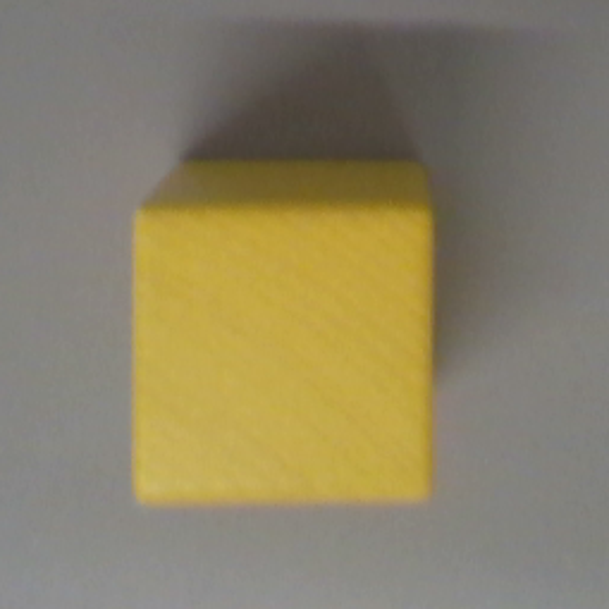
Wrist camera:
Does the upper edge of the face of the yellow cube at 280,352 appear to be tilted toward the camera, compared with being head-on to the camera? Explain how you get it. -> Normal (right, down, forward): [-0.03, 0.21, -0.98]
Result: Yep
